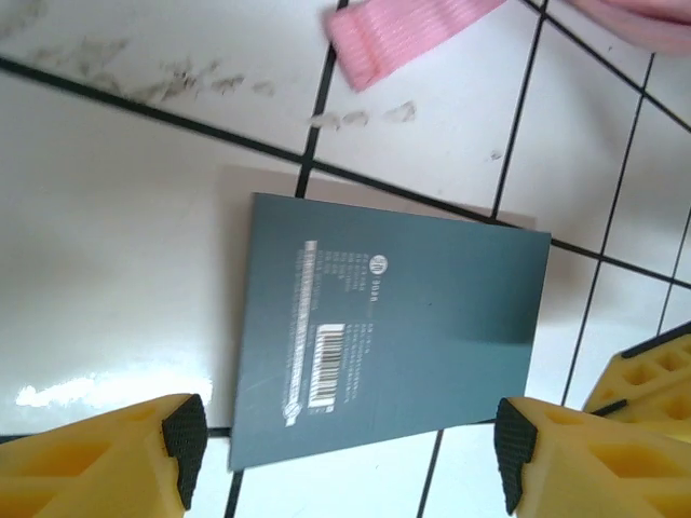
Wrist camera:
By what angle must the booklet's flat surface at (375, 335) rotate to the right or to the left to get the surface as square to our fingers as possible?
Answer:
Turn it left by 32 degrees
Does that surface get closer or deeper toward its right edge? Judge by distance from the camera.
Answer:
Deeper
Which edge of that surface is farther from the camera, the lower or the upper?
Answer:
Lower
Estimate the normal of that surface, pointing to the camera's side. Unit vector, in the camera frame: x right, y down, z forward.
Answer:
(0.51, 0.14, -0.85)
